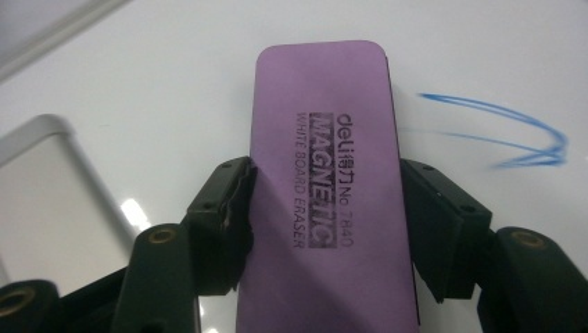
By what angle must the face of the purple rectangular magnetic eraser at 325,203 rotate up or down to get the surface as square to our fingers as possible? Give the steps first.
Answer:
Normal (right, down, forward): [-0.08, -0.27, -0.96]
Fingers: [-0.01, -0.31, 0.95]
Result: Turn it down by 34°.
